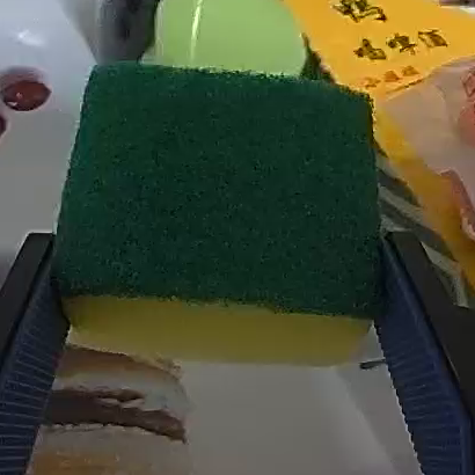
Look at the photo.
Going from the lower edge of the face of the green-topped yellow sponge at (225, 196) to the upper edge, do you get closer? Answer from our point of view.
no
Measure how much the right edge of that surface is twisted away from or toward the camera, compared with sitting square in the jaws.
away from the camera by 6 degrees
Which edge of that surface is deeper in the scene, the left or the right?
the right edge
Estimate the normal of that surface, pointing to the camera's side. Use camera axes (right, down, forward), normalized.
(0.14, -0.43, -0.89)
